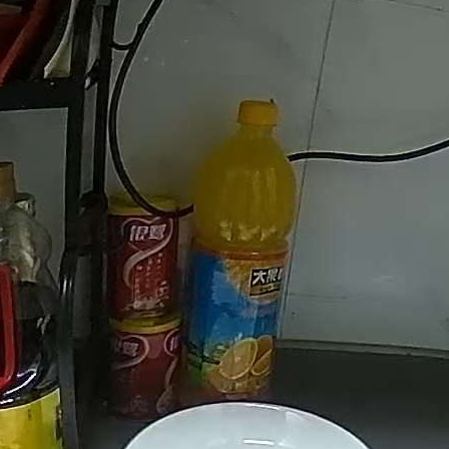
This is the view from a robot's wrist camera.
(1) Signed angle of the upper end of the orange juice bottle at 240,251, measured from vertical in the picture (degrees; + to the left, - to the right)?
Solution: -6
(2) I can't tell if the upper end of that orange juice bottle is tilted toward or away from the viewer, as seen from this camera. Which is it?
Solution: Toward
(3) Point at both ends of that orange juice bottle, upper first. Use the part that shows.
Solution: 259,99 and 226,404
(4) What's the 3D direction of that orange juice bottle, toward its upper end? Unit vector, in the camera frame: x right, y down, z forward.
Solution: [0.08, -0.98, -0.18]
